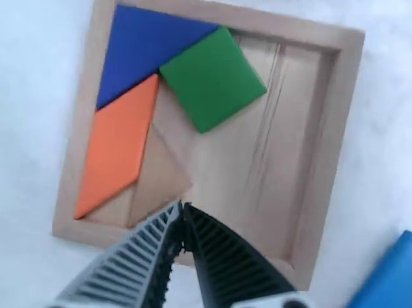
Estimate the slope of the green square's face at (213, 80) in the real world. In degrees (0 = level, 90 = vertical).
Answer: 2°
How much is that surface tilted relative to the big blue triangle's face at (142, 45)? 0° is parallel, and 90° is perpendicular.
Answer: 1°
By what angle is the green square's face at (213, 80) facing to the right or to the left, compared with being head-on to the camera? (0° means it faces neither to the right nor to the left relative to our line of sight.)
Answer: 2° to the left
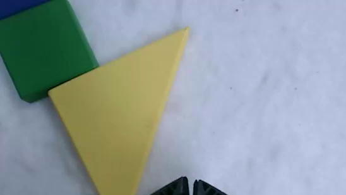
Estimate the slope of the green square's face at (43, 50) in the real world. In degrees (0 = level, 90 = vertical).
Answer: 2°
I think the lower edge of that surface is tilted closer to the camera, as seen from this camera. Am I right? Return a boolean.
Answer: true
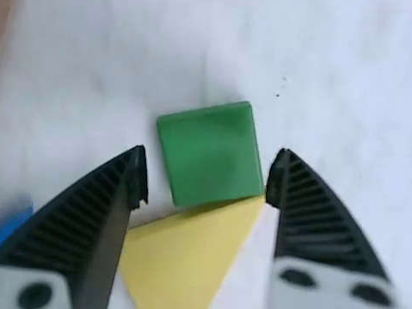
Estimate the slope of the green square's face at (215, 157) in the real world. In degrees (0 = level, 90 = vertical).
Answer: 2°
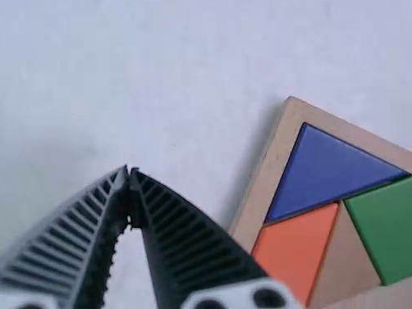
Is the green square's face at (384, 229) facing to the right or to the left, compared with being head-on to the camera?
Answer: to the right
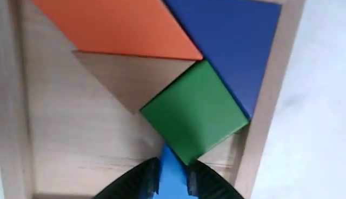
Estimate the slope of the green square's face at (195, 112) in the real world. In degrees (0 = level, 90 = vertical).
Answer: 3°
